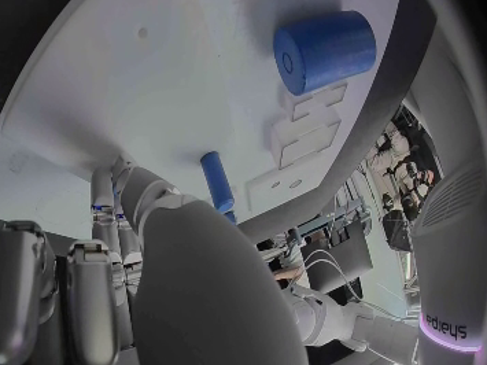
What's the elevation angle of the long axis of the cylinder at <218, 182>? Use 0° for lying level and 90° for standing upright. 88 deg.
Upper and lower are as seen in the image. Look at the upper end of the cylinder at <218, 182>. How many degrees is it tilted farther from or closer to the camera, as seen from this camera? Farther by 27 deg.
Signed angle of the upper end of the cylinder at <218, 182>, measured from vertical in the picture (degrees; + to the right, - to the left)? -18
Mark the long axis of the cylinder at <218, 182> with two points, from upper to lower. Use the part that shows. <208, 153> and <227, 212>
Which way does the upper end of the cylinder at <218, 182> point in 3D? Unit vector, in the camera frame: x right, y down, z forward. (-0.37, -0.84, 0.40)
